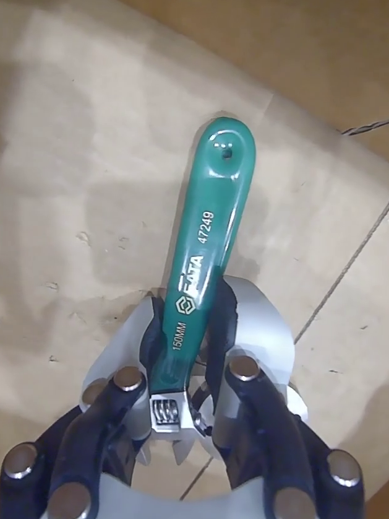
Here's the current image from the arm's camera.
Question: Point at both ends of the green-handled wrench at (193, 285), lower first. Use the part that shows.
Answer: (155, 445) and (233, 118)

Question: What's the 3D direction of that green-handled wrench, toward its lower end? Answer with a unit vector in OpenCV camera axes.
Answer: (-0.23, 0.96, 0.14)

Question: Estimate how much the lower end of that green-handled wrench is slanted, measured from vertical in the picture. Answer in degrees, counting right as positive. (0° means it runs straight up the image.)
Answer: -13

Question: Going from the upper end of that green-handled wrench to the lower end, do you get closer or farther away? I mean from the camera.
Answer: farther away

